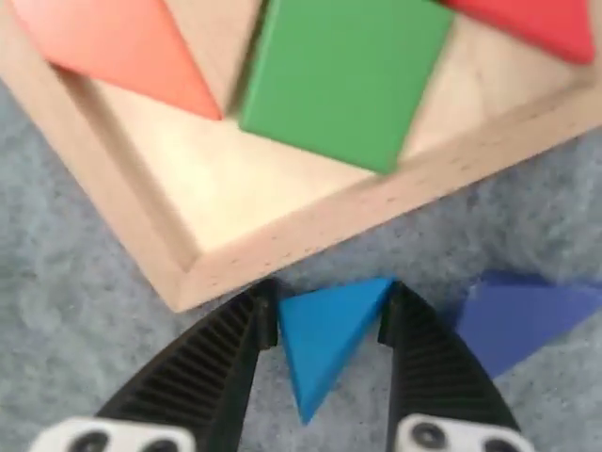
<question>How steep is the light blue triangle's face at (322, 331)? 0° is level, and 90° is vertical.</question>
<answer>54 degrees.</answer>
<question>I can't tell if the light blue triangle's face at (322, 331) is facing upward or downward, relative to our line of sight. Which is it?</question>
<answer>Up.</answer>
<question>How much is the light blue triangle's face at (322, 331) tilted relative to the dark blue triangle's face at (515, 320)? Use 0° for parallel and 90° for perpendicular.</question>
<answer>57 degrees.</answer>
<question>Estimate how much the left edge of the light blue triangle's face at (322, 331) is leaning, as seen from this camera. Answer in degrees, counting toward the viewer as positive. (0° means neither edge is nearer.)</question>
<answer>-2</answer>
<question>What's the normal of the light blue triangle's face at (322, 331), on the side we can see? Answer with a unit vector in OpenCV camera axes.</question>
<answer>[-0.08, -0.52, -0.85]</answer>
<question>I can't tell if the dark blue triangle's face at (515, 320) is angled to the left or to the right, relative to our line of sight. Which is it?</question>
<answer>Right.</answer>
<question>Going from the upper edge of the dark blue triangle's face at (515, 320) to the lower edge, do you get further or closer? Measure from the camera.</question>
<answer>Further.</answer>
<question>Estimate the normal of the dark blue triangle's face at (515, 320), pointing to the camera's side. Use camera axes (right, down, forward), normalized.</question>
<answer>[0.10, 0.41, -0.91]</answer>
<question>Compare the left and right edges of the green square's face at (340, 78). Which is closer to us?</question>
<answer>Left.</answer>
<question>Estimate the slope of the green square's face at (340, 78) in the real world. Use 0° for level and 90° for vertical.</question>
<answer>2 degrees.</answer>
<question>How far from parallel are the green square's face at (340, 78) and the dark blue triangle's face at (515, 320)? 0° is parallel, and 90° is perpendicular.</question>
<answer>4 degrees.</answer>
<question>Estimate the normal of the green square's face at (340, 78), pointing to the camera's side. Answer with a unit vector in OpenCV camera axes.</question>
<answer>[0.09, 0.35, -0.93]</answer>
